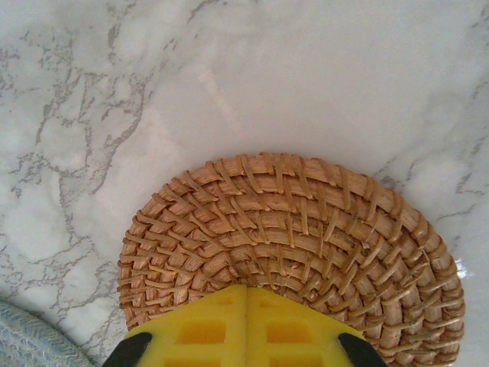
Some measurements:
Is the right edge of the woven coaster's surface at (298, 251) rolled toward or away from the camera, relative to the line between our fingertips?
Toward.
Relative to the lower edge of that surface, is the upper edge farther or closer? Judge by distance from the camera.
Closer.
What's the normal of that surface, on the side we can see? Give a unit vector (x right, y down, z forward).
(-0.22, 0.28, -0.94)
